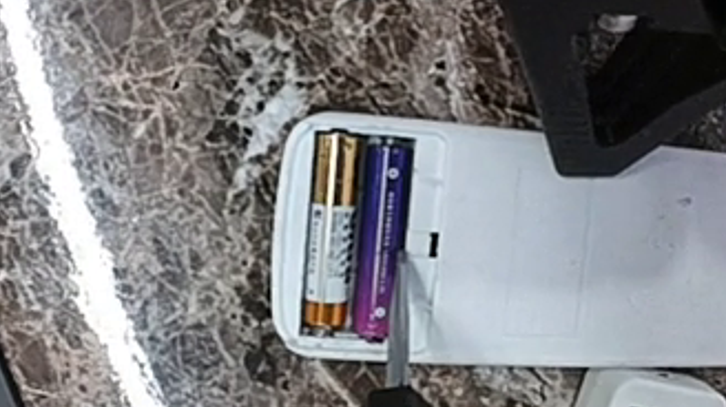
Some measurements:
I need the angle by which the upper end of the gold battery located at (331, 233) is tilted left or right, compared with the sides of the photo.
right by 4°
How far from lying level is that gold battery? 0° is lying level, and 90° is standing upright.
3°
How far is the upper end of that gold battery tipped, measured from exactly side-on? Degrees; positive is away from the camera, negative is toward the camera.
-4
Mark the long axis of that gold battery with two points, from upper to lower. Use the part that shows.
(337, 133) and (325, 332)
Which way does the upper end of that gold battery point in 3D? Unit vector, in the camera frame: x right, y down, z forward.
(0.07, -1.00, -0.03)
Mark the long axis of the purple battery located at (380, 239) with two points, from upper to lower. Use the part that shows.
(392, 139) and (367, 339)
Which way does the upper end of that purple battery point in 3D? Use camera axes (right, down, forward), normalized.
(0.12, -0.99, -0.04)
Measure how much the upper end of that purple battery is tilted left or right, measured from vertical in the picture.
right by 7°
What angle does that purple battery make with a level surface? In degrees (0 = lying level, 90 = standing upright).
3°
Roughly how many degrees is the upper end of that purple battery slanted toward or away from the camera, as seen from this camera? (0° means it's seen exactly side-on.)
toward by 5°
